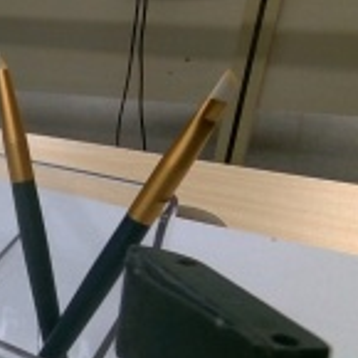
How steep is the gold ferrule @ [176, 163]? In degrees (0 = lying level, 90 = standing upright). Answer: 51 deg
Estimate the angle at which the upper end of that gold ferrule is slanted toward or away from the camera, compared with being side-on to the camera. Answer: 1 deg away
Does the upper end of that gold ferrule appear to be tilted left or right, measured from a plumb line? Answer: right
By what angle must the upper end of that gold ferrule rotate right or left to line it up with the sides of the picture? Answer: turn it 35 deg left
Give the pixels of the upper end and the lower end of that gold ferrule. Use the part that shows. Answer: [219, 100] and [136, 220]
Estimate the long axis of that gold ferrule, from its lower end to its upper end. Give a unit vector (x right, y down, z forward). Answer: (0.53, -0.85, 0.00)
